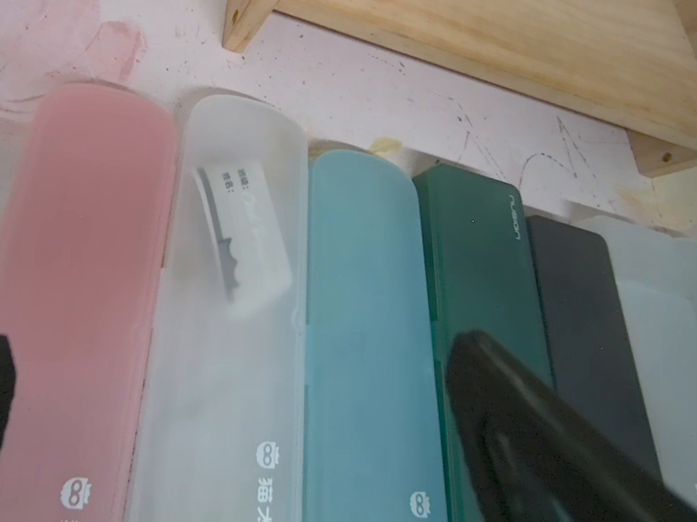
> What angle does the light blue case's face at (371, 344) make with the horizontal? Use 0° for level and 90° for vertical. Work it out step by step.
Normal (right, down, forward): [0.52, -0.17, -0.84]
Up: [0.54, -0.15, -0.83]
Result: 1 degree
